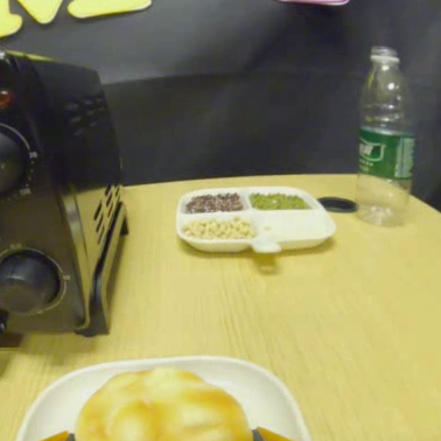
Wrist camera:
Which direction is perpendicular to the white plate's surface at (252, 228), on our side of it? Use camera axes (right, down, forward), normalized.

[-0.05, -0.90, -0.44]

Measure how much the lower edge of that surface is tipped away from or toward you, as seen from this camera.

62 degrees toward

